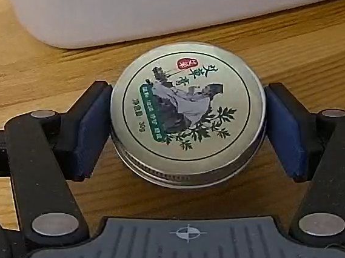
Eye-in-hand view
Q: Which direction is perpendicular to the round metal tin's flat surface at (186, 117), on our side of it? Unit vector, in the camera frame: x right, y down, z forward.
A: [-0.07, -0.40, -0.91]
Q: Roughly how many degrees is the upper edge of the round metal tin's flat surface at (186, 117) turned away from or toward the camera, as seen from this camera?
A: Away by 25°.
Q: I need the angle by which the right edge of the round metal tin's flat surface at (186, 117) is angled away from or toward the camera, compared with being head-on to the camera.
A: Toward by 3°.
